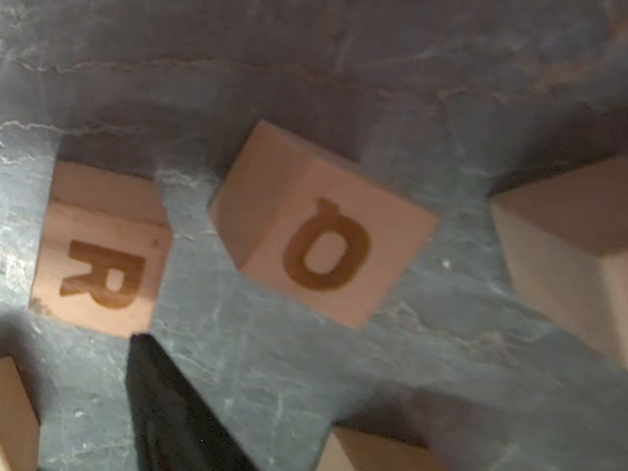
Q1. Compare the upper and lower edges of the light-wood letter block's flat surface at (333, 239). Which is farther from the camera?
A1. The lower edge

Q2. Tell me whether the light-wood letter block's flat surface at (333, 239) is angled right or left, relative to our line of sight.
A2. Right

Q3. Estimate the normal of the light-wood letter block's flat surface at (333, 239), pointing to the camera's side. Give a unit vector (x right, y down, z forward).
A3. [0.38, 0.44, -0.82]

